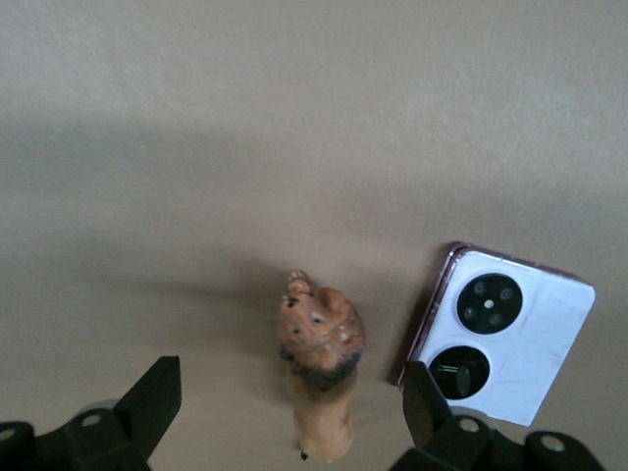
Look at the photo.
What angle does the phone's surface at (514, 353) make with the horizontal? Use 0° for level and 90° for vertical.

1°

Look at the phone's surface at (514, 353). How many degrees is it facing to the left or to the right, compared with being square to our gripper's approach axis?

To the left by 1°

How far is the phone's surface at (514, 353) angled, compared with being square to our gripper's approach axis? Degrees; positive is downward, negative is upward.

10

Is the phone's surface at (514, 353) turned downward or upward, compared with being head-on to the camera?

Downward

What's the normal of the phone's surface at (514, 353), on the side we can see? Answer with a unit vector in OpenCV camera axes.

(-0.02, 0.24, -0.97)

